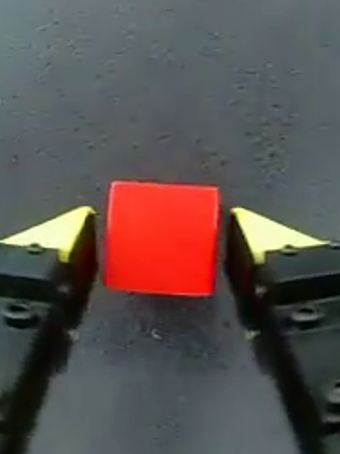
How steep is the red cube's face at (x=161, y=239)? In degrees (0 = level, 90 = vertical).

1°

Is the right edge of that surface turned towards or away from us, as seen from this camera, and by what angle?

towards by 4°

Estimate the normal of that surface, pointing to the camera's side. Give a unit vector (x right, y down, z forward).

[-0.04, -0.01, -1.00]

